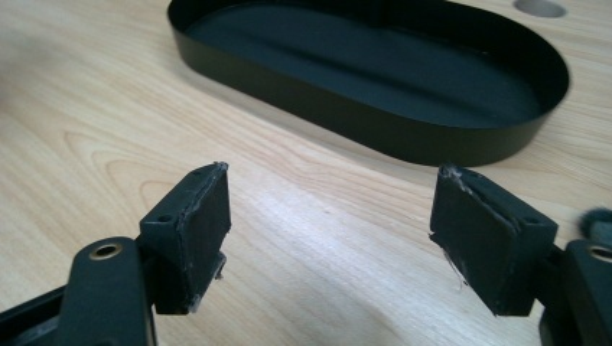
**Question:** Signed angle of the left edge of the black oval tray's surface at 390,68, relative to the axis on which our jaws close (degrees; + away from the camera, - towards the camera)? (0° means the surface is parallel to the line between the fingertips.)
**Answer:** 1

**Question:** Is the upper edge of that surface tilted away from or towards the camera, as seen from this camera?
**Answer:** Away from the camera

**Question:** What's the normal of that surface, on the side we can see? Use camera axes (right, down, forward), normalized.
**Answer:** x=-0.01, y=-0.64, z=-0.77

